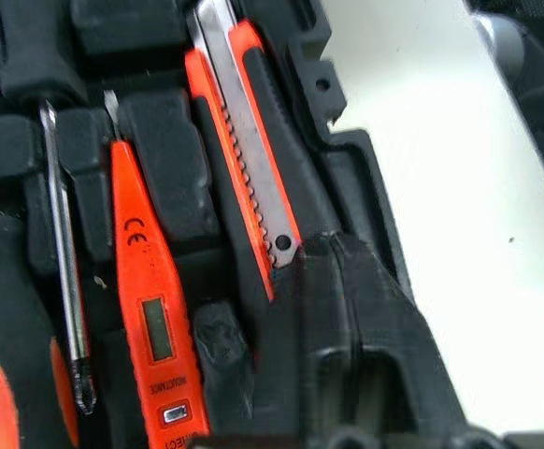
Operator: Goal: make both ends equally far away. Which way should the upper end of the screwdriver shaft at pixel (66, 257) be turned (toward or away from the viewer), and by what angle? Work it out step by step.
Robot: Ends: upper (45, 101); lower (88, 414)
Axis, lower to upper (right, down, forward): (-0.21, -0.97, 0.15)
Result: turn it 10° toward the viewer
